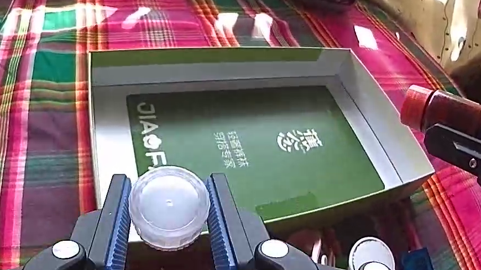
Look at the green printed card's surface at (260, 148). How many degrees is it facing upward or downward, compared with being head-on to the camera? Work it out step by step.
Normal (right, down, forward): [0.28, -0.63, -0.73]
Result: Up by 39 degrees.
